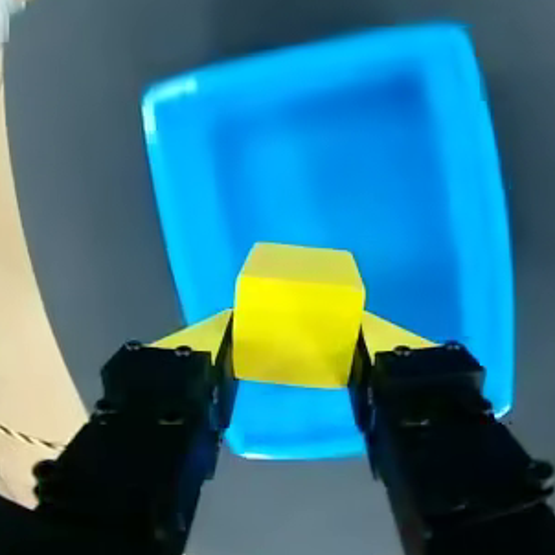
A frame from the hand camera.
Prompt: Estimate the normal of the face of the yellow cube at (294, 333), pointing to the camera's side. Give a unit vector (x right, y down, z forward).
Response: (-0.11, 0.25, -0.96)

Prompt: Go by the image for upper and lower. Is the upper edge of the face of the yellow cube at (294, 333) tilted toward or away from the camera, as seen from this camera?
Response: toward the camera

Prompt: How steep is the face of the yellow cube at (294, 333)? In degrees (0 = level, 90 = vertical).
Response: 4°

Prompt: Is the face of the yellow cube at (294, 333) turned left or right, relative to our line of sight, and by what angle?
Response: left by 4°

